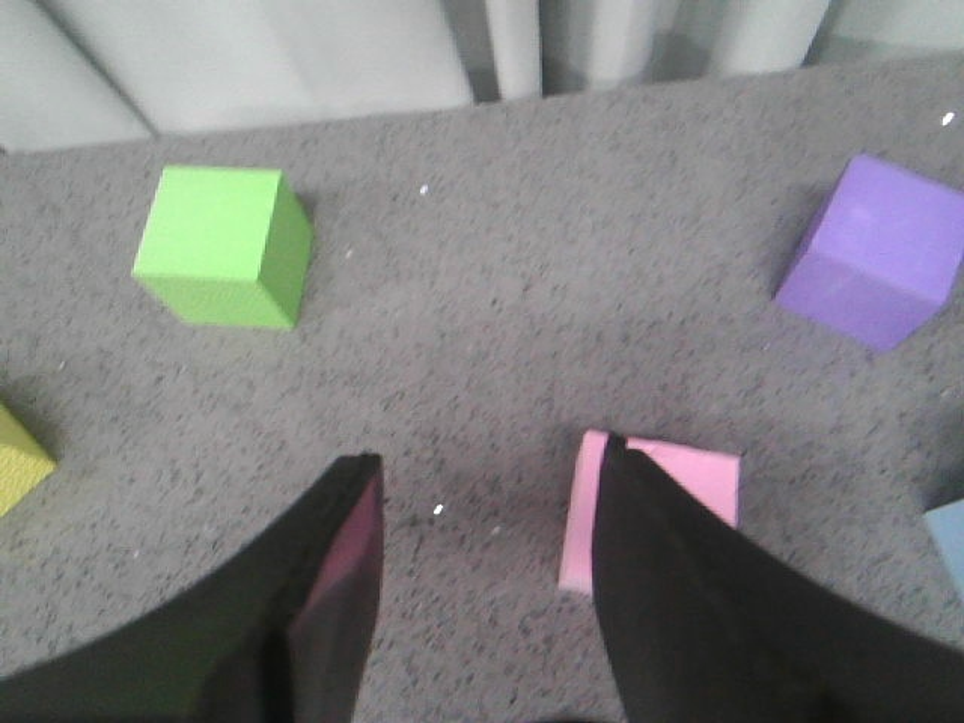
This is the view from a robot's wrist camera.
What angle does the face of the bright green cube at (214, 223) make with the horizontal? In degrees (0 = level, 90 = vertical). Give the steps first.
Normal (right, down, forward): (-0.05, -0.34, -0.94)
Up: (-0.06, -0.35, -0.94)
Result: 1 deg
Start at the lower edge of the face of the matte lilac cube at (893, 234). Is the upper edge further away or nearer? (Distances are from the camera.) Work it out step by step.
Normal (right, down, forward): (-0.07, -0.34, -0.94)
Result: further away
